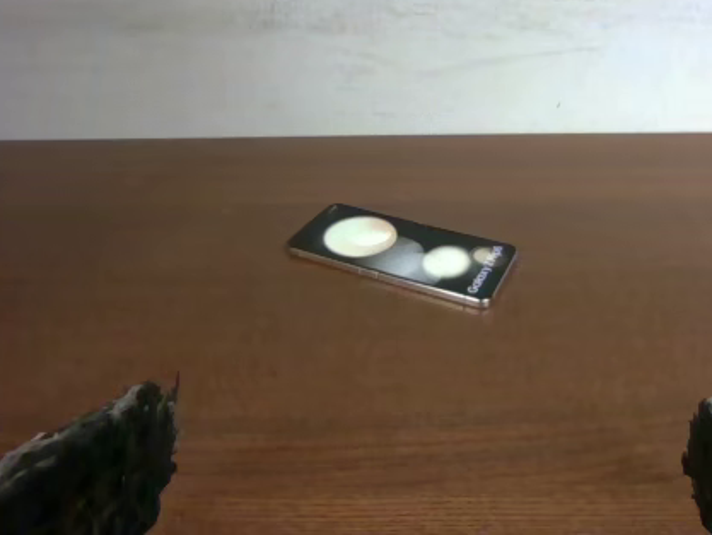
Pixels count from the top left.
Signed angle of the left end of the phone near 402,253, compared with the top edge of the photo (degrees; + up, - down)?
17
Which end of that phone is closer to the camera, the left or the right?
the right end
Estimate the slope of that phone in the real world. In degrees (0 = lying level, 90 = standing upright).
0°
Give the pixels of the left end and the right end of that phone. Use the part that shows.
294,220 and 509,284
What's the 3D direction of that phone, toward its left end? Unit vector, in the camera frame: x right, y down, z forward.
x=-0.81, y=-0.27, z=0.51
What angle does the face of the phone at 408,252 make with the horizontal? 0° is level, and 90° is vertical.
3°
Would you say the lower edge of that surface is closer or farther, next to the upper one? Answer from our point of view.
closer
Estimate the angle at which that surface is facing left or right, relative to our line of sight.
6° left
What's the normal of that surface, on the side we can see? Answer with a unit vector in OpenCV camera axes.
x=-0.12, y=-0.78, z=-0.61
